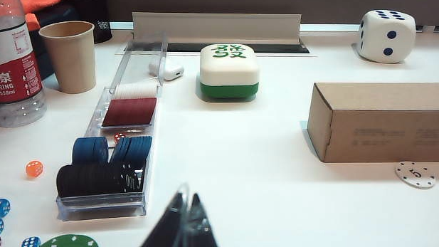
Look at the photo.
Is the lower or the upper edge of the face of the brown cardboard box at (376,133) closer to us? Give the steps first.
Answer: Normal (right, down, forward): x=0.03, y=0.54, z=-0.84
Result: The upper edge
